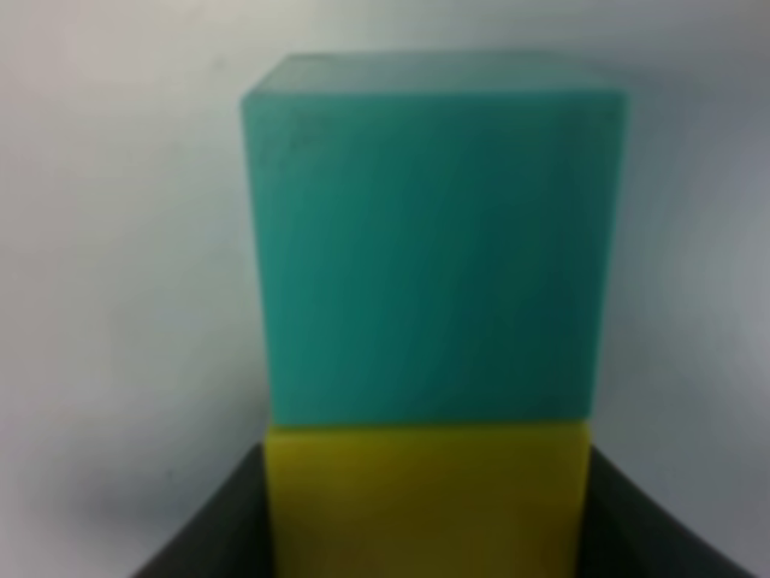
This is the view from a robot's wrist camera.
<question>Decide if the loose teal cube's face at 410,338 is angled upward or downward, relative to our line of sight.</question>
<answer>down</answer>
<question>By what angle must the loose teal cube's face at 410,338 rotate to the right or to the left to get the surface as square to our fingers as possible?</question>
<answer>turn it left by 3 degrees</answer>
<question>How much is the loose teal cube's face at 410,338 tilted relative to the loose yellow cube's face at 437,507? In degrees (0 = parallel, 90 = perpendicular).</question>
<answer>2 degrees</answer>
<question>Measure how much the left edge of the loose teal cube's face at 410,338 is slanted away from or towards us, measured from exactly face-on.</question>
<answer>towards by 6 degrees</answer>
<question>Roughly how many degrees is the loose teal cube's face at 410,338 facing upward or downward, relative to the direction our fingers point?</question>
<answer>down by 2 degrees</answer>
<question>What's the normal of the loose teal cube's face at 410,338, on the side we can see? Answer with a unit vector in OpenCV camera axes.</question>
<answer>(0.06, 0.41, -0.91)</answer>
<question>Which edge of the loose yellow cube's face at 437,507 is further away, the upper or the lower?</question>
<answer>lower</answer>
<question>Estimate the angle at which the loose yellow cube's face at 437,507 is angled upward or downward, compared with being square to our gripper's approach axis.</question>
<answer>0 degrees</answer>
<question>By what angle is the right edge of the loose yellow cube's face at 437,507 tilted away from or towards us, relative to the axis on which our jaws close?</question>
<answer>away by 3 degrees</answer>
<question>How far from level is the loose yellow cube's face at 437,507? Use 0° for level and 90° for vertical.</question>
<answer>3 degrees</answer>
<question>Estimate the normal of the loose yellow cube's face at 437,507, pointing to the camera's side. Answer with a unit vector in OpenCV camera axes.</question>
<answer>(0.05, 0.38, -0.93)</answer>
